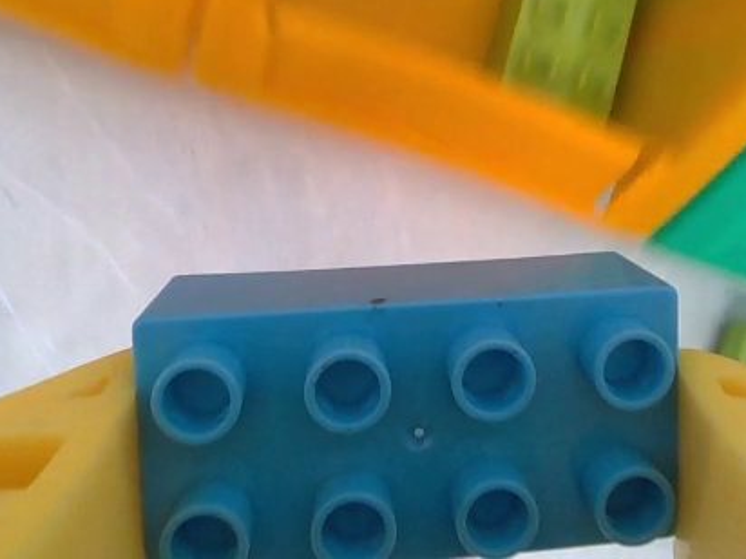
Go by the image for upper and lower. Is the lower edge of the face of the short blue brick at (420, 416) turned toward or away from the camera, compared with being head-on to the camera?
Away from the camera.
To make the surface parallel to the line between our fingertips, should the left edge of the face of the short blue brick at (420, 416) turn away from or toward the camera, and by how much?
Turn it away from the camera by 6°.
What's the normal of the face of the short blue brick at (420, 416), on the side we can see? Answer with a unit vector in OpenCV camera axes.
[0.05, 0.21, -0.98]
